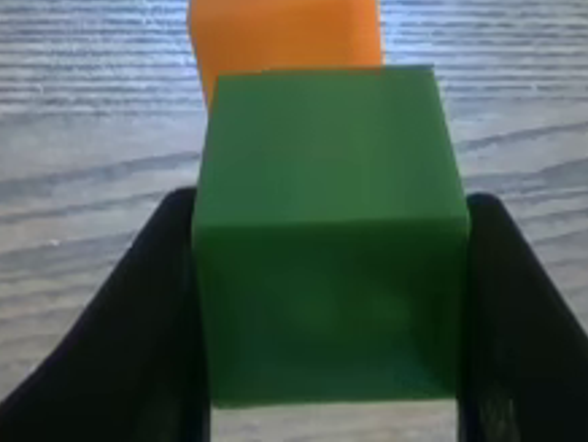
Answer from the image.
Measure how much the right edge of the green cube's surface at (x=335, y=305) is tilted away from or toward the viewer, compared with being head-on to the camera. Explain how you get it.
Normal (right, down, forward): [-0.07, 0.51, -0.86]
Result: toward the viewer by 2 degrees
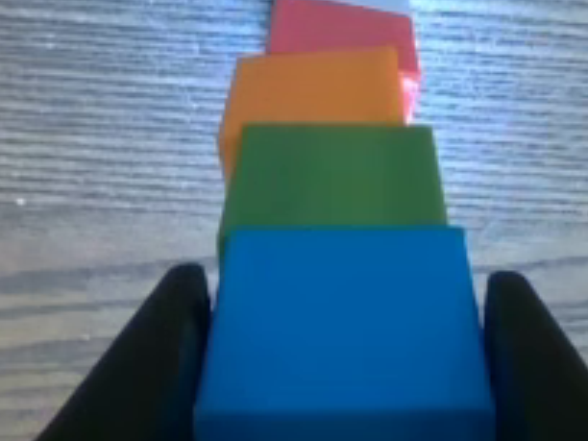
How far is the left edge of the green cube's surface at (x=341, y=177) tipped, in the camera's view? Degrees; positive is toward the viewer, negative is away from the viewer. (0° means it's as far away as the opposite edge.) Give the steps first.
Normal (right, down, forward): [-0.04, -0.76, -0.65]
Result: -1
